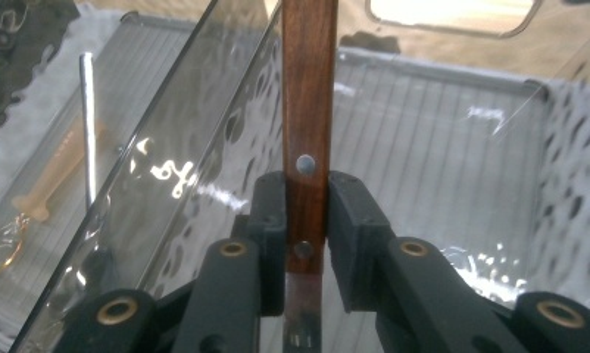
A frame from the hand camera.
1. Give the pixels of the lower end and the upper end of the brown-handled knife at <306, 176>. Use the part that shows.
<301, 351> and <311, 0>
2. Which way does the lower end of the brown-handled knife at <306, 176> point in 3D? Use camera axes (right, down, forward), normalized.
x=-0.02, y=0.98, z=0.21
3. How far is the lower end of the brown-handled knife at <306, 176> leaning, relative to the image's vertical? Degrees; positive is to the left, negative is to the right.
2
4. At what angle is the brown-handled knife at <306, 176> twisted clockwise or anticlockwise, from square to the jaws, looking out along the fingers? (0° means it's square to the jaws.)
0°
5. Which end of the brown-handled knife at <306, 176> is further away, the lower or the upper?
The lower end
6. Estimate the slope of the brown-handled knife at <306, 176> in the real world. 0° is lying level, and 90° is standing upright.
34°
